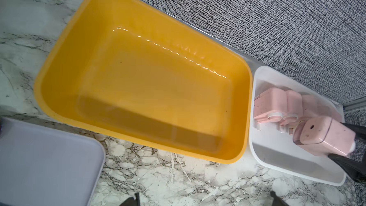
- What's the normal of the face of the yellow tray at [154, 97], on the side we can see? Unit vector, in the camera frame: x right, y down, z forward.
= [0.25, -0.32, -0.91]
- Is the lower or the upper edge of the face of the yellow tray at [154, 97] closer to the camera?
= lower
